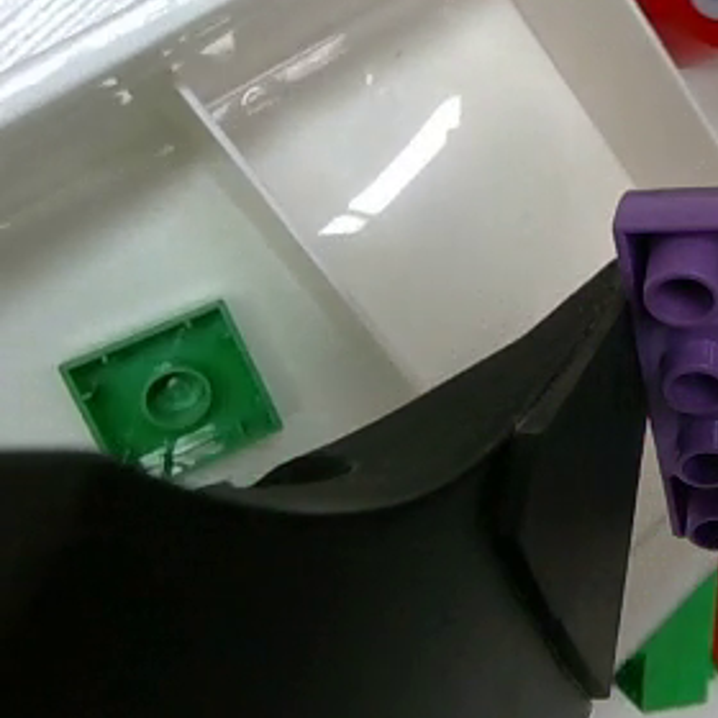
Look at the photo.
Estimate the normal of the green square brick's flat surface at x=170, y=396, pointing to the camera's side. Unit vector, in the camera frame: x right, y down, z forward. (0.16, 0.04, -0.99)
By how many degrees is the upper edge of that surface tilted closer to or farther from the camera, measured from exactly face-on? Closer by 4 degrees
